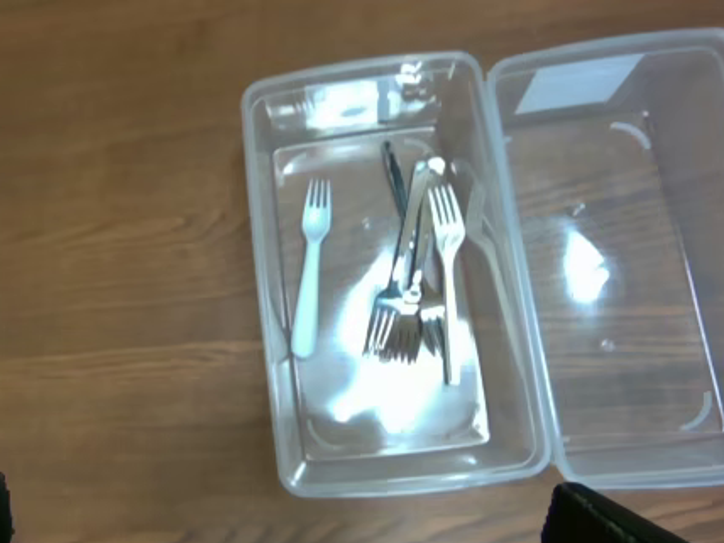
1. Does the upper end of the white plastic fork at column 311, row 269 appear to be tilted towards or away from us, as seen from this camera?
Away from us
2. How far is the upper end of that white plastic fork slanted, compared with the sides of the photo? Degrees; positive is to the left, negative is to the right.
-6
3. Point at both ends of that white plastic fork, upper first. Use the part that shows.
column 321, row 179 and column 301, row 357
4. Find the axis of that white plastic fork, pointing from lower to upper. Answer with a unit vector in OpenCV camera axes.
(0.08, -0.96, 0.26)
